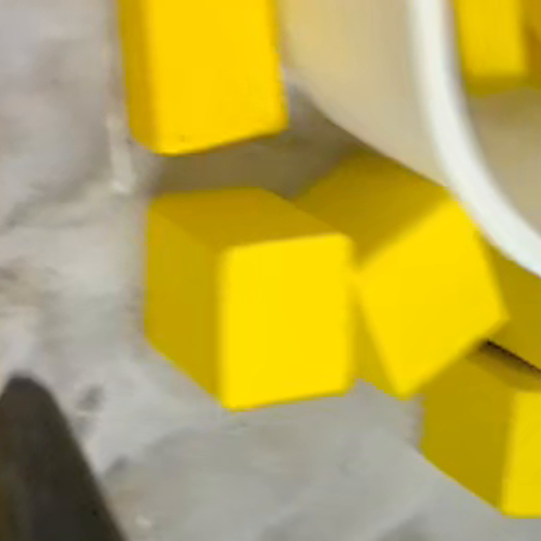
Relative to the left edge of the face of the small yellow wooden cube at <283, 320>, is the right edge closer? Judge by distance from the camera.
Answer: no
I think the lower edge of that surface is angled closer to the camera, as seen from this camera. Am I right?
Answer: no
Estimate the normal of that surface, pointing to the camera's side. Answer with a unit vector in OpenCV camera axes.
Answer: (0.55, 0.35, -0.76)
